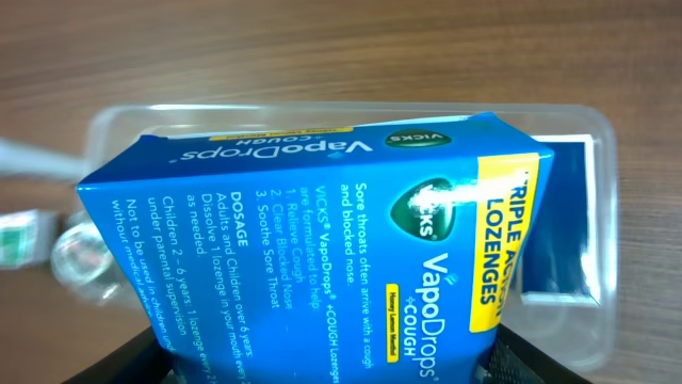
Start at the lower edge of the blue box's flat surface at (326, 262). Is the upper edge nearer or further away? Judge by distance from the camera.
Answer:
nearer
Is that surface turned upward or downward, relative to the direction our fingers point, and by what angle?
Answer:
up by 1 degree
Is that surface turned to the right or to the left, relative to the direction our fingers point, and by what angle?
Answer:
right by 1 degree
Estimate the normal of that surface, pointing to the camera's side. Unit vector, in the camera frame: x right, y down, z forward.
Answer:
[0.01, 0.40, -0.92]
